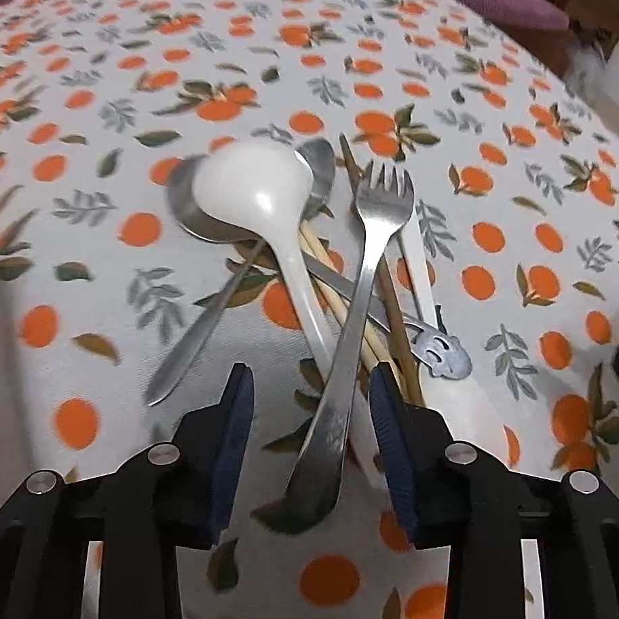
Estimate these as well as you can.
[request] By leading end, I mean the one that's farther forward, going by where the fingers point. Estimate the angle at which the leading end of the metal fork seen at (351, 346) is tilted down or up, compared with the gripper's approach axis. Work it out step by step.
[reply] Ends: upper (392, 167); lower (303, 522)
Axis, lower to upper (right, down, forward): [0.26, -0.91, 0.33]
Fingers: [0.00, -0.35, 0.94]
Result: Up by 50°.
